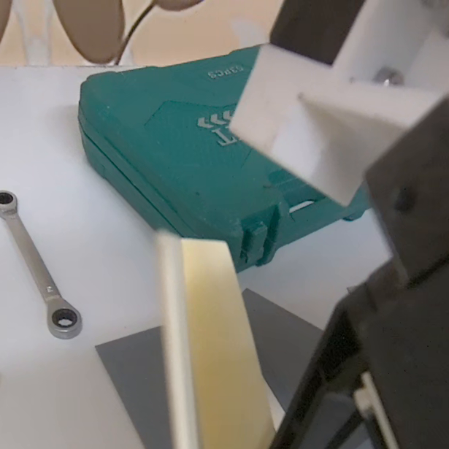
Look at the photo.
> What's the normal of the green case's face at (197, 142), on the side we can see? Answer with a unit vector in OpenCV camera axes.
x=0.19, y=-0.78, z=-0.60
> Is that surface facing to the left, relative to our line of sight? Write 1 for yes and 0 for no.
0
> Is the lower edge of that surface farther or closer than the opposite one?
closer
